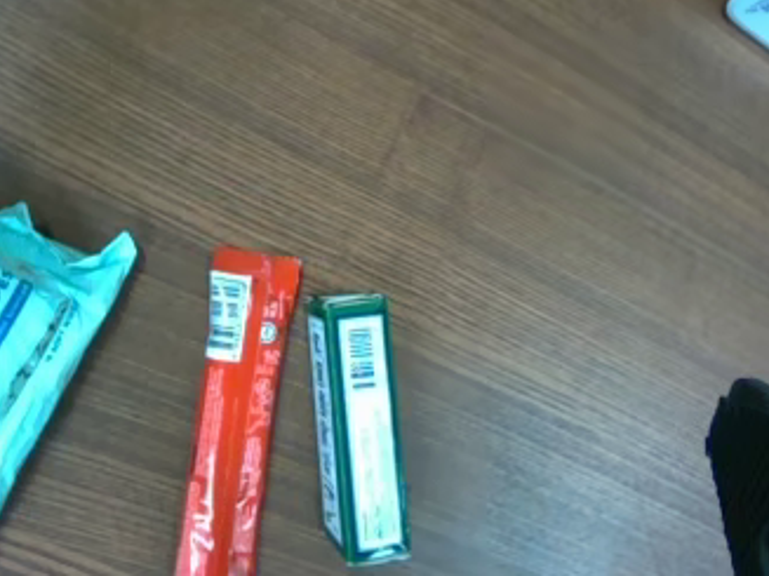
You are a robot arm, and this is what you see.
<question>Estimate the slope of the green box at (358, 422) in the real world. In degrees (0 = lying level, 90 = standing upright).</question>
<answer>0 deg</answer>
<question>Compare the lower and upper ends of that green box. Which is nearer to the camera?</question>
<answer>Upper</answer>
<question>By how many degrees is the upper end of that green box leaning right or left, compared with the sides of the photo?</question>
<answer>5 deg left</answer>
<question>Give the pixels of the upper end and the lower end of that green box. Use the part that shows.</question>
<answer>(347, 294) and (369, 563)</answer>
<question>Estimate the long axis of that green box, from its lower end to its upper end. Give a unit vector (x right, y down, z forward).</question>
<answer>(-0.08, -0.99, -0.10)</answer>
